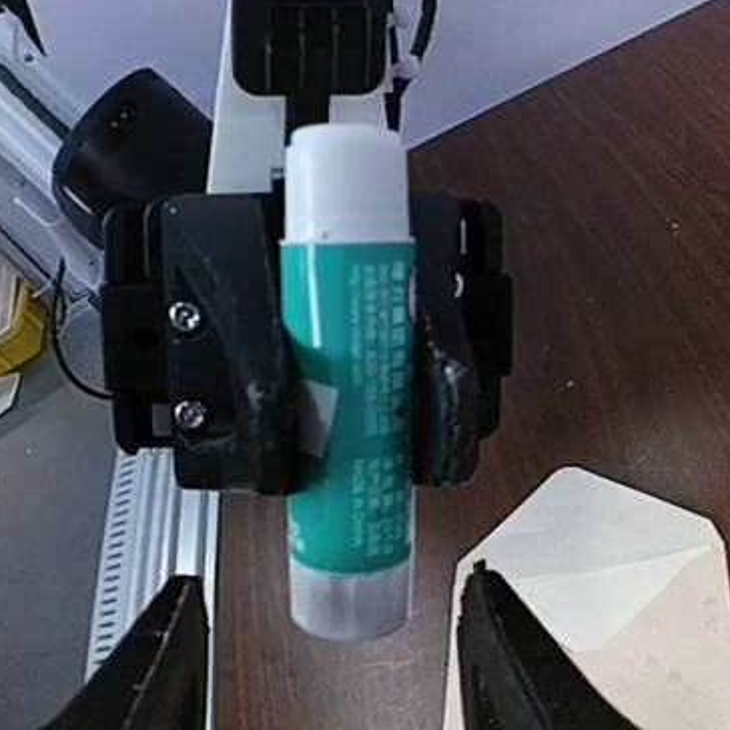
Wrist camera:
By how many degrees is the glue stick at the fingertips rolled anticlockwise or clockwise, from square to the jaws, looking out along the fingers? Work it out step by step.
Ends: upper (347, 124); lower (349, 639)
Axis, lower to upper (right, down, forward): [0.00, -0.99, -0.14]
Fingers: [-0.05, -0.55, 0.83]
Result: clockwise by 1 deg
